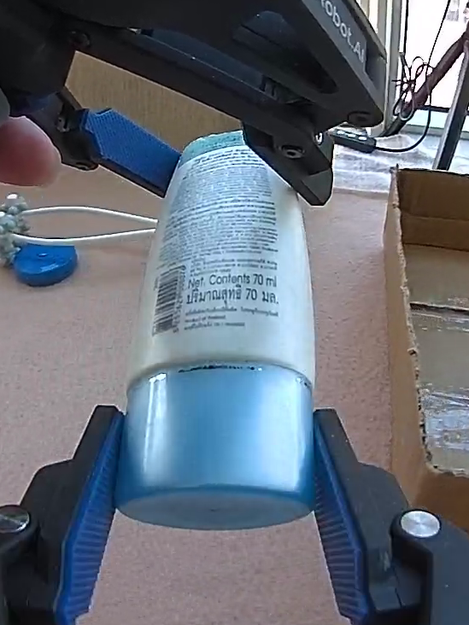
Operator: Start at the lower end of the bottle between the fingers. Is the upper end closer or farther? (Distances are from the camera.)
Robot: farther
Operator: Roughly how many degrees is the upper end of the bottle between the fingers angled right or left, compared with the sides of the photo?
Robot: 3° right
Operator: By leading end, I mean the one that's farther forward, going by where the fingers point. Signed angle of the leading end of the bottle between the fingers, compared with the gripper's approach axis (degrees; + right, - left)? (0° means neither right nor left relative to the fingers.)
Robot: 4
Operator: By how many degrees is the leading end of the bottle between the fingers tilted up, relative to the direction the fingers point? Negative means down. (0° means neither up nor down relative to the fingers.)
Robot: 36
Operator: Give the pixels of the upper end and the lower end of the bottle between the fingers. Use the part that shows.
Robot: (238, 132) and (215, 530)
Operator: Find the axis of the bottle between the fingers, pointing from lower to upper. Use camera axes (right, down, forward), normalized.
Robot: (0.04, -0.80, 0.60)
